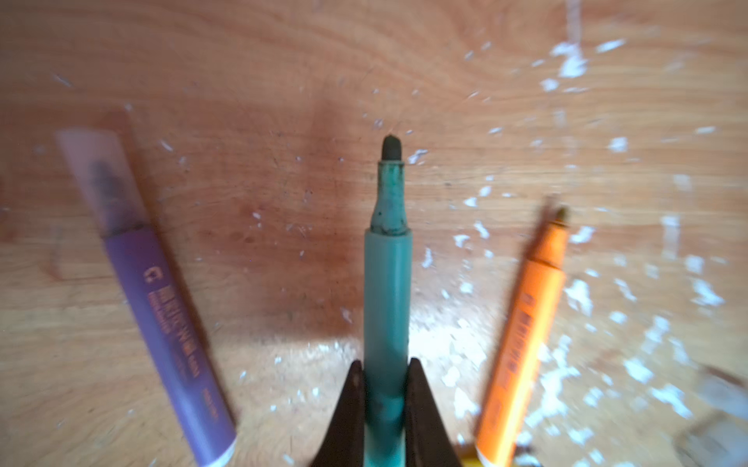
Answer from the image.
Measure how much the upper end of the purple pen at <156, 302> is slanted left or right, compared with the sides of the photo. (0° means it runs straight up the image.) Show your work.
Ends: upper <83, 127>; lower <225, 464>
Result: left by 23 degrees
